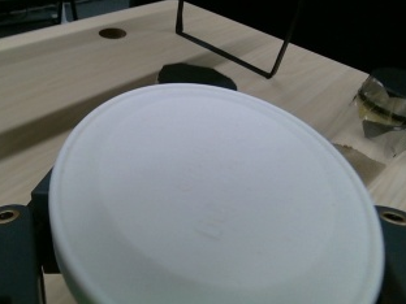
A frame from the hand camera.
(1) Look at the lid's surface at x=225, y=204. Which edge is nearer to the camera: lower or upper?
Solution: The lower edge
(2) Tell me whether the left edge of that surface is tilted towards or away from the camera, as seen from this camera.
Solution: Towards the camera
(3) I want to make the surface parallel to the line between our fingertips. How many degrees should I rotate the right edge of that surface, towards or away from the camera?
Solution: Turn it towards the camera by 2 degrees
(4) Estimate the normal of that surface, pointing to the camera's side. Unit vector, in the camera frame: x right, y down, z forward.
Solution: [0.16, -0.67, -0.72]
